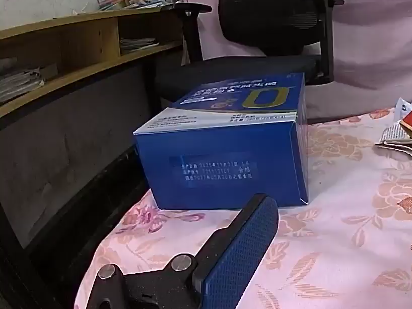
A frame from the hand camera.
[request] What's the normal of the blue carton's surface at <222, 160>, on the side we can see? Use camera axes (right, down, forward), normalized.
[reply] [-0.30, 0.43, -0.85]
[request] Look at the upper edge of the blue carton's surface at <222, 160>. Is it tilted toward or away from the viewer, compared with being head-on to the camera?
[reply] toward
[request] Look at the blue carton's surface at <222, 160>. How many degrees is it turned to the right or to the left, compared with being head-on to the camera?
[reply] 16 degrees left
